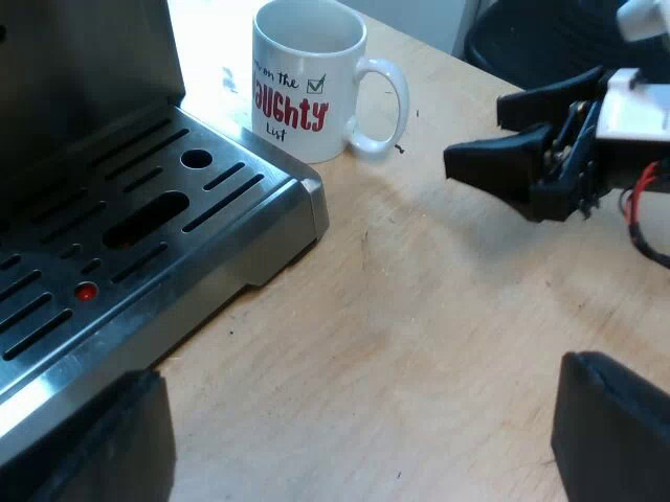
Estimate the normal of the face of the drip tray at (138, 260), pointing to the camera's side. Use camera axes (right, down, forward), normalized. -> x=0.11, y=-0.67, z=-0.73
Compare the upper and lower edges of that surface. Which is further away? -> Upper.
